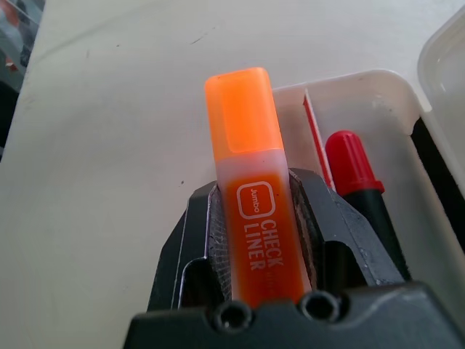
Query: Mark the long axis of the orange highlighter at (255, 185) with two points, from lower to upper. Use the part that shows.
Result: (271, 305) and (240, 70)
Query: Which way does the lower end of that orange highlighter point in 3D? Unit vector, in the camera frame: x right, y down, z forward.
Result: x=0.11, y=0.97, z=-0.23
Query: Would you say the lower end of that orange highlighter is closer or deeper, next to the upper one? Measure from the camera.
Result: closer
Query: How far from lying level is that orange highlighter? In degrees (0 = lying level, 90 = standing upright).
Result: 13°
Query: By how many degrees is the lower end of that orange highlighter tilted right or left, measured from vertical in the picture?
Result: right by 7°
